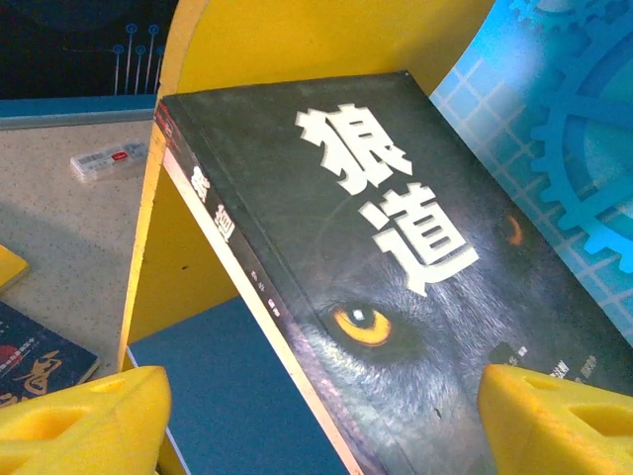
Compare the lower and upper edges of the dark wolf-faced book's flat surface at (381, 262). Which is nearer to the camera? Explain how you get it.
Normal (right, down, forward): [0.38, -0.51, -0.77]
Result: lower
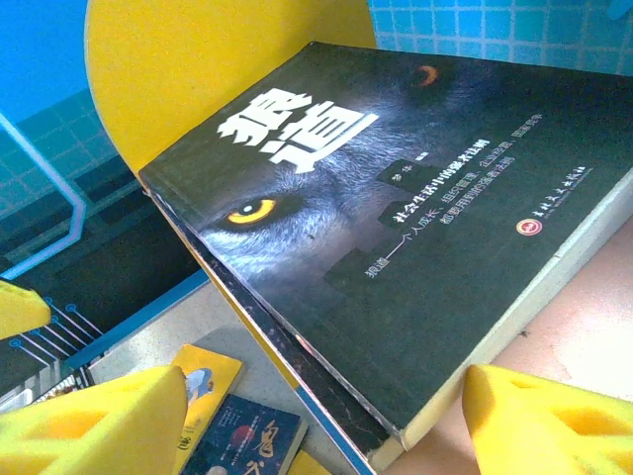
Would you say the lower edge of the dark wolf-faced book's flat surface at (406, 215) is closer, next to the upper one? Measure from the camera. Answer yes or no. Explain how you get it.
Normal (right, down, forward): [-0.35, -0.67, -0.66]
Result: yes
